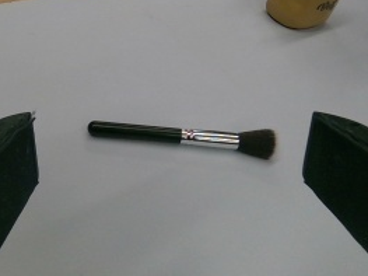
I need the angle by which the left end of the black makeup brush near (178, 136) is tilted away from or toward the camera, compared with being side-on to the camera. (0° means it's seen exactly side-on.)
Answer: 7° toward the camera.
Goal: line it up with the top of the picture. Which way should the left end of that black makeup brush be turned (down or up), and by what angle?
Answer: Turn it 6° down.
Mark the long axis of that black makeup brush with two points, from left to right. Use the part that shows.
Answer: (88, 127) and (274, 145)
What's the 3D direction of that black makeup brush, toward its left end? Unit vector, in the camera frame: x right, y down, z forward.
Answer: x=-0.99, y=-0.09, z=-0.13
